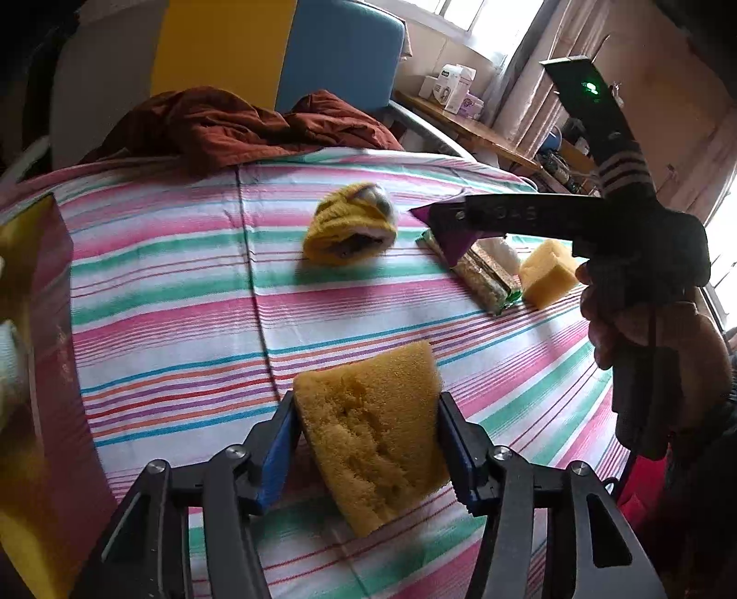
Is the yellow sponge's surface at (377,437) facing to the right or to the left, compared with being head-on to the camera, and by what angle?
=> 12 deg right
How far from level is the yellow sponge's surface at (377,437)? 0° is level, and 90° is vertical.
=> 22 deg
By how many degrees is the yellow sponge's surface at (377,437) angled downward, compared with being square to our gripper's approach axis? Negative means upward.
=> -31
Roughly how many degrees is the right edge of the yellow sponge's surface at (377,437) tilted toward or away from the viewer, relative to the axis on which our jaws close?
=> 9 deg away
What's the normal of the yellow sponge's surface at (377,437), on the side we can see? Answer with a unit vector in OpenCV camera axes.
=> (0.18, -0.34, -0.92)
